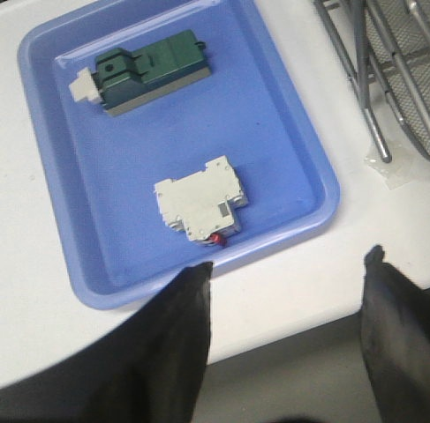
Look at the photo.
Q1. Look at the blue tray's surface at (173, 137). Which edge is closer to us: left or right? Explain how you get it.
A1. Normal (right, down, forward): (-0.25, -0.23, -0.94)
Result: Right.

